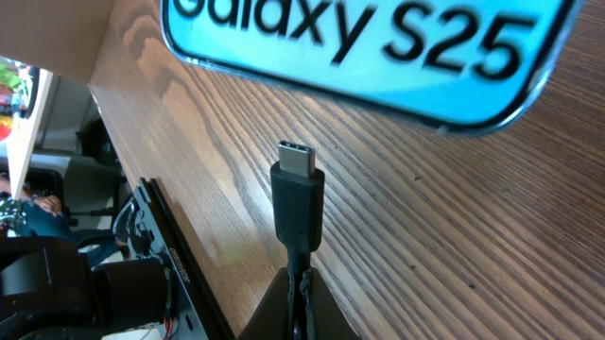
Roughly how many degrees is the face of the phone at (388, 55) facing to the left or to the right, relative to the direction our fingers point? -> 25° left.
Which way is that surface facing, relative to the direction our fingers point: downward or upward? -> Up.
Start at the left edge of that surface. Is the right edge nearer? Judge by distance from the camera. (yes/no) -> Yes.
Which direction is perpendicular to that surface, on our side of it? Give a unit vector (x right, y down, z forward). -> [-0.42, 0.23, -0.88]
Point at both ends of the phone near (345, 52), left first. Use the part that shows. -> (161, 28) and (550, 80)
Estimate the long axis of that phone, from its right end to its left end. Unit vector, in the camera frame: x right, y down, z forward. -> [-0.90, -0.27, 0.36]
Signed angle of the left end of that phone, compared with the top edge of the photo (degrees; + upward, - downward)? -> 8
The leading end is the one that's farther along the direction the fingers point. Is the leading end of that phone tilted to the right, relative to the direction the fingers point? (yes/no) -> No.
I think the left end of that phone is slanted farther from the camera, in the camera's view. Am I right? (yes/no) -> Yes.
